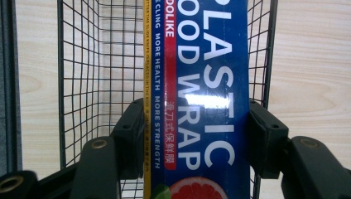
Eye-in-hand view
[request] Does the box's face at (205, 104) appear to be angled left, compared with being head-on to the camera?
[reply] no
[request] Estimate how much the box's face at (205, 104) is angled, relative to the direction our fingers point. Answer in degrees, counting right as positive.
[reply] 9
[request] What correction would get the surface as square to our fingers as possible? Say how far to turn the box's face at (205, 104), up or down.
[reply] turn it down by 22 degrees
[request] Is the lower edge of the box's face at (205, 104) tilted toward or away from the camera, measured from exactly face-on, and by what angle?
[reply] toward by 4 degrees
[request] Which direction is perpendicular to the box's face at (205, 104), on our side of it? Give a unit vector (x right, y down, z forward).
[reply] (0.14, -0.08, -0.99)
